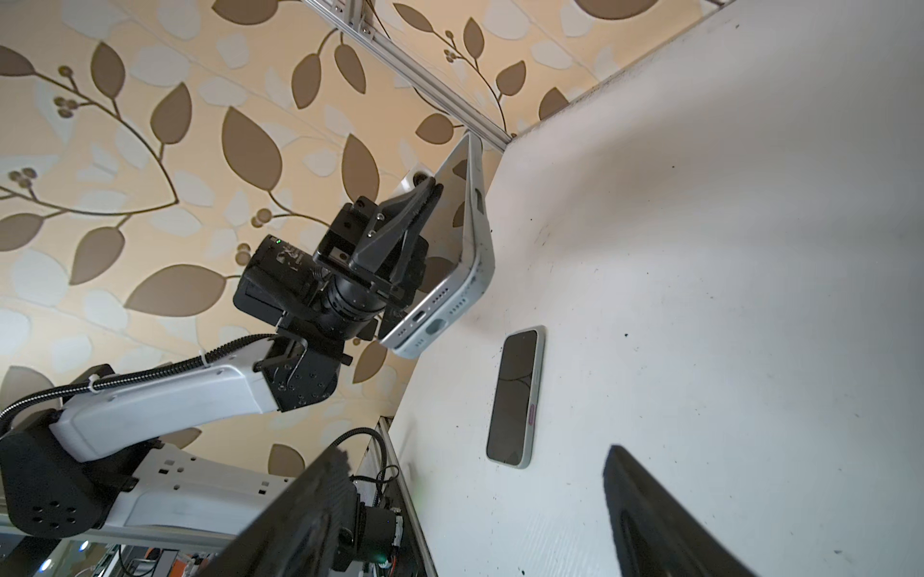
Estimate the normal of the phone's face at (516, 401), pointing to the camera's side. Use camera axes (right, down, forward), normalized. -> [-0.83, -0.40, -0.39]
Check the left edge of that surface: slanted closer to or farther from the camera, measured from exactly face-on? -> farther
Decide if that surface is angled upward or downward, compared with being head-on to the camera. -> up
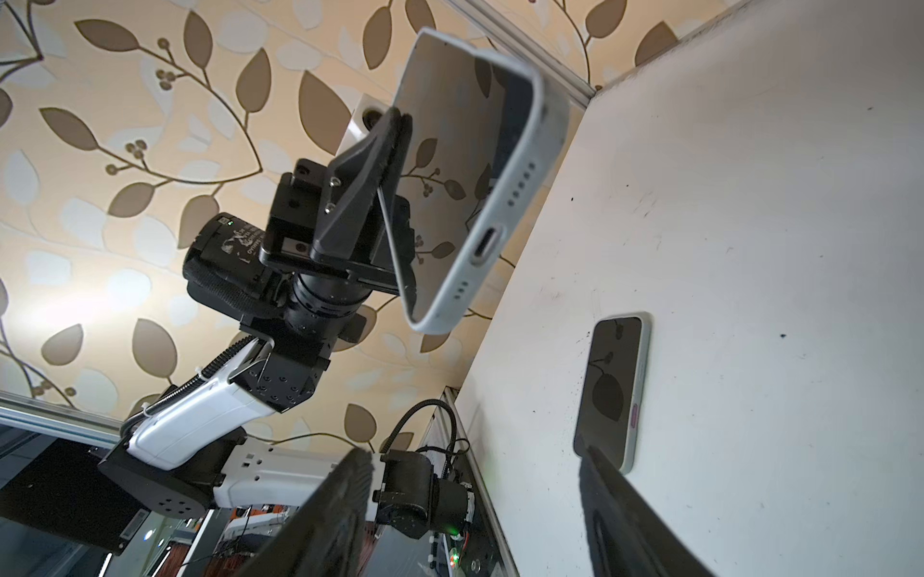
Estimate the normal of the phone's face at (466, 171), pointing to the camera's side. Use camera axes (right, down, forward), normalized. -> [-0.85, -0.21, -0.48]
